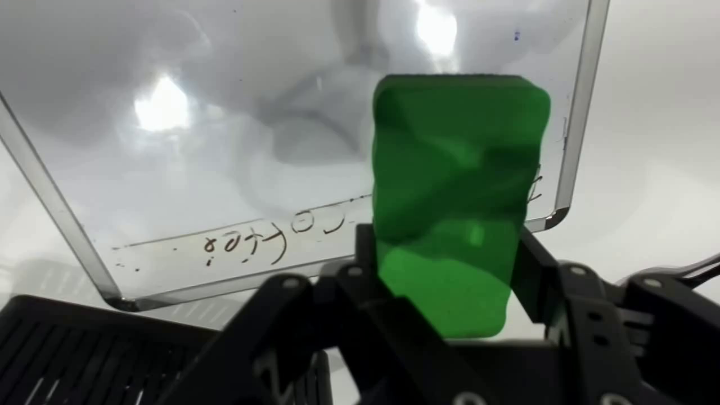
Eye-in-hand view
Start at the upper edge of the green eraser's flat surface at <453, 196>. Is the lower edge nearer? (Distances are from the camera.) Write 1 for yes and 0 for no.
0

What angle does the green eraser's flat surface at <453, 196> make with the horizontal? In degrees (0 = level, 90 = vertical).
13 deg

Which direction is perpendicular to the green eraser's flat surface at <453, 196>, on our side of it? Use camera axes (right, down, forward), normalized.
x=-0.03, y=0.39, z=-0.92

